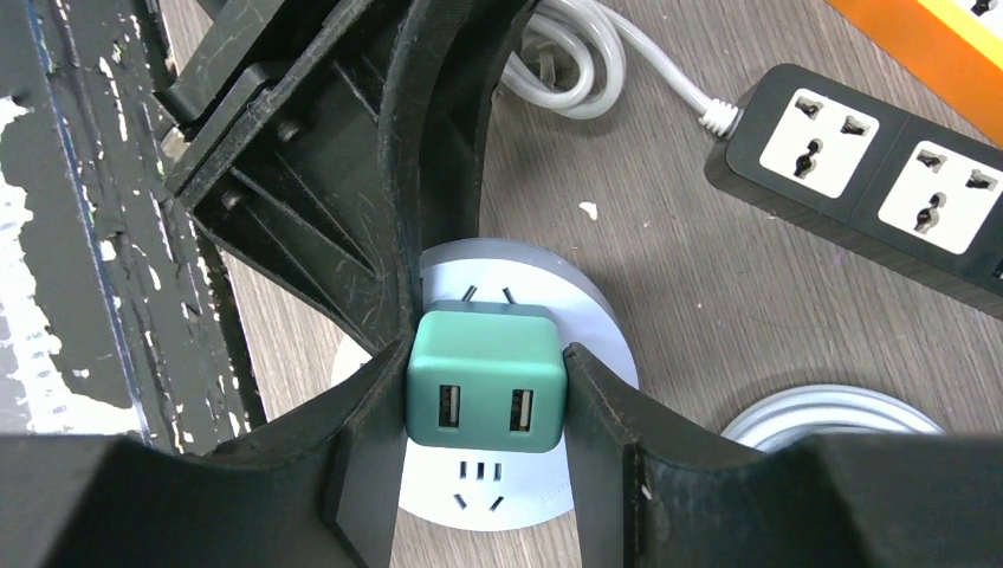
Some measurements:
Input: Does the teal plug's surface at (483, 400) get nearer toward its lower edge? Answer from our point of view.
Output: no
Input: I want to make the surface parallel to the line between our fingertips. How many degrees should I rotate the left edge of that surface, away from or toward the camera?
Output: turn it 2° toward the camera
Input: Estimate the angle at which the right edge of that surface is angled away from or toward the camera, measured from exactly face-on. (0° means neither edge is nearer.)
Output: 4° toward the camera
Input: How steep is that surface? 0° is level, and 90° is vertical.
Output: 18°
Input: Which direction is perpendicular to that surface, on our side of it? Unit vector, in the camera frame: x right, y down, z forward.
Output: [-0.02, 0.27, -0.96]
